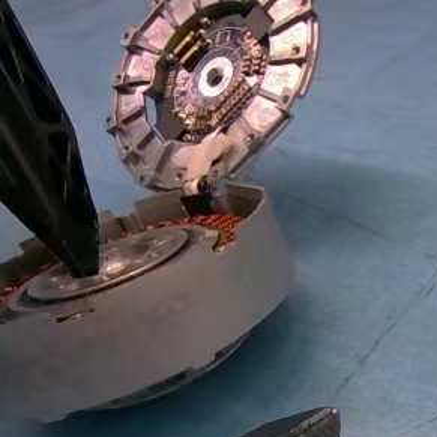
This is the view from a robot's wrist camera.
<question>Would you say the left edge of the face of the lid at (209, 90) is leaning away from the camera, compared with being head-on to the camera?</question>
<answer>yes</answer>
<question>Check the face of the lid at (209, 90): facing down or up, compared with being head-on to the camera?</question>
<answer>up</answer>
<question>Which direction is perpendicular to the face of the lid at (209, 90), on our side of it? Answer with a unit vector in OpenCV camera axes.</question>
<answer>x=-0.62, y=-0.36, z=-0.70</answer>
